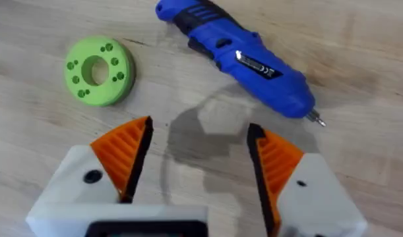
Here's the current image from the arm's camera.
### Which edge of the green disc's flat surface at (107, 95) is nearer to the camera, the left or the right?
right

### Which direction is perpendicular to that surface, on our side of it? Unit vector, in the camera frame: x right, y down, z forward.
(-0.13, 0.06, -0.99)

